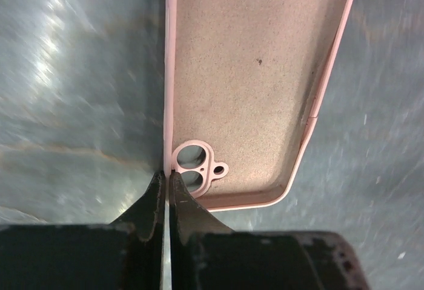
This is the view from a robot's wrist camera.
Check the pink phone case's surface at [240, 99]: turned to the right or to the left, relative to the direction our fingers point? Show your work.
Normal (right, down, forward): (0.31, 0.50, -0.81)
Fingers: (-0.10, -0.77, 0.63)
Result: To the right.
